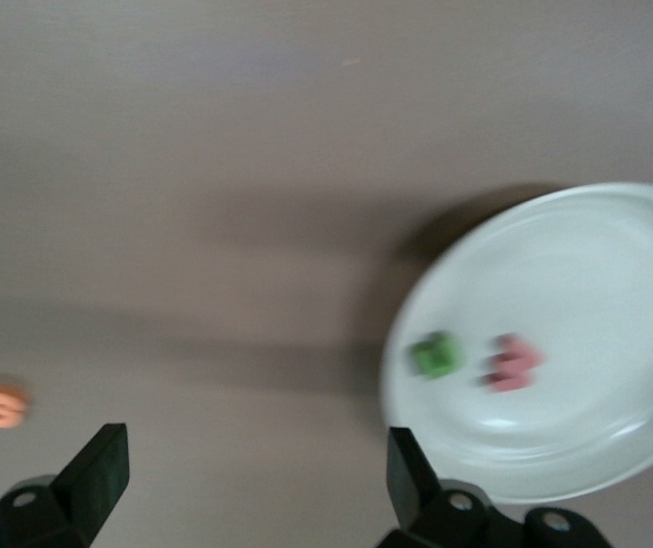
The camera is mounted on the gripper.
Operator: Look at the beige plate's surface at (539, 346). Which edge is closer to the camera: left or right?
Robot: Left.
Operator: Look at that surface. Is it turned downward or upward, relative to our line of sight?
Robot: Down.
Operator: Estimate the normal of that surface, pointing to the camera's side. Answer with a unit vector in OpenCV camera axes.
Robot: (0.13, 0.33, -0.93)
